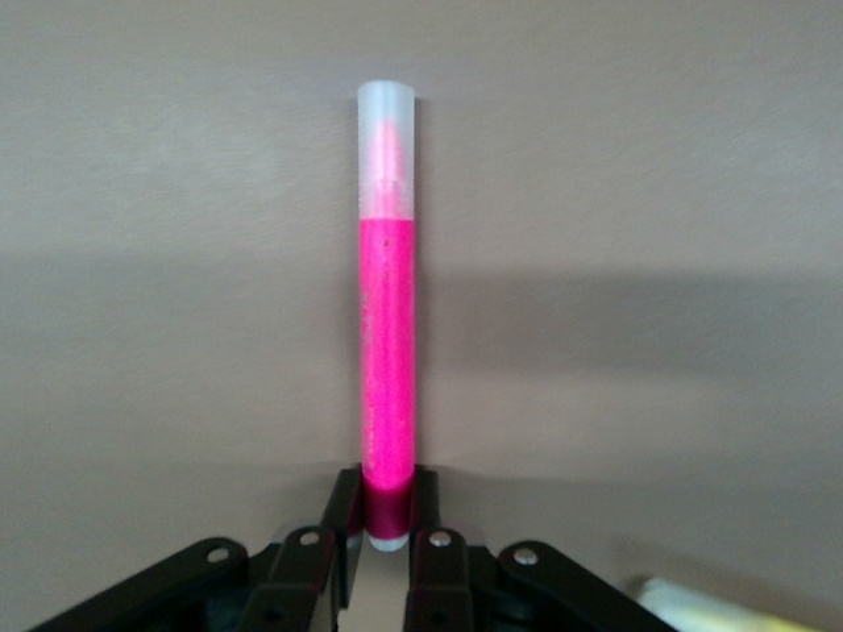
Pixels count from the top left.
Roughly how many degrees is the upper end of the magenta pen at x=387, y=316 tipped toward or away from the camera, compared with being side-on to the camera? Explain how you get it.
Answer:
Ends: upper x=384, y=80; lower x=391, y=551
Axis, lower to upper (right, down, forward): (-0.01, -0.99, -0.11)
Result: 8 degrees toward
